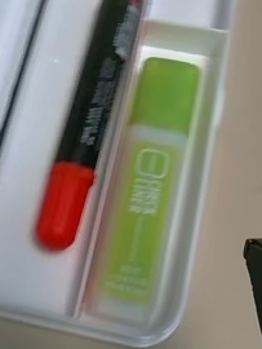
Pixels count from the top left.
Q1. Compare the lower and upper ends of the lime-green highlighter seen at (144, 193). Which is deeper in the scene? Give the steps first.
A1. Ends: upper (175, 60); lower (115, 318)
Axis, lower to upper (right, down, forward): [0.21, -0.89, 0.40]
Result: Upper.

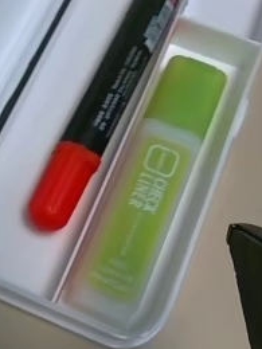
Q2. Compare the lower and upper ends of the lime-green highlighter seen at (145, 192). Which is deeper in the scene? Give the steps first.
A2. Ends: upper (199, 60); lower (94, 315)
Axis, lower to upper (right, down, forward): [0.34, -0.83, 0.44]
Result: Upper.

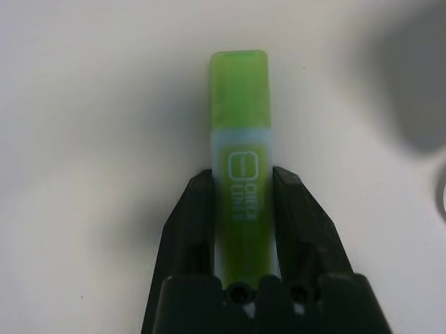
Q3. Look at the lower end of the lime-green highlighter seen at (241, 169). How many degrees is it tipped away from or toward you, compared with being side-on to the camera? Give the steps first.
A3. Ends: lower (244, 288); upper (238, 51)
Axis, upper to lower (right, down, forward): [0.02, 0.99, -0.11]
Result: Toward by 7 deg.

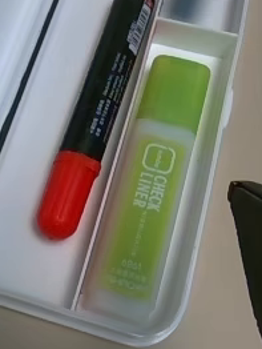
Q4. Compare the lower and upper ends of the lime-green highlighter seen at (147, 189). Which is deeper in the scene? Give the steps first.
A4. Ends: upper (182, 58); lower (112, 317)
Axis, lower to upper (right, down, forward): [0.25, -0.88, 0.40]
Result: Upper.

